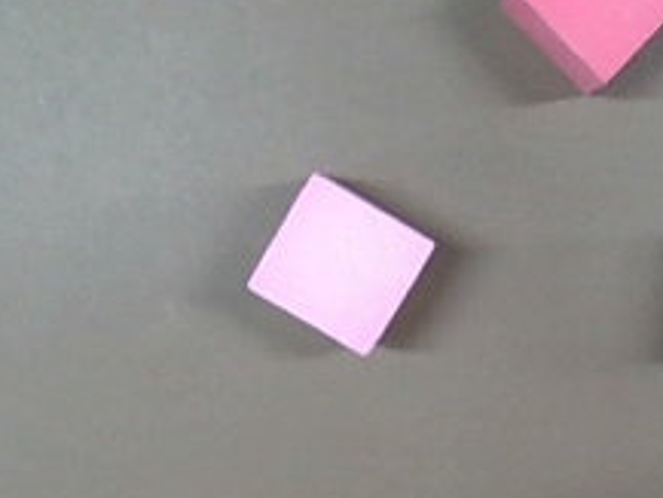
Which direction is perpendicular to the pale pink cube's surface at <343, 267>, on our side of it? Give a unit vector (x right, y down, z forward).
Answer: [-0.08, 0.02, -1.00]
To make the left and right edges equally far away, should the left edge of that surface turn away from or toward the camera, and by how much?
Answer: turn it toward the camera by 4 degrees
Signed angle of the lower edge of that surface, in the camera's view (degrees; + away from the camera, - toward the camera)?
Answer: 2
